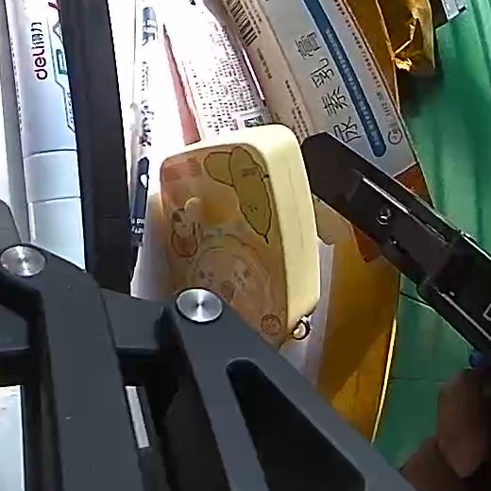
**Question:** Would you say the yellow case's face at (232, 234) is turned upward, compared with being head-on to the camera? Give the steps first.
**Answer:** Normal (right, down, forward): (-0.59, 0.33, -0.73)
Result: no

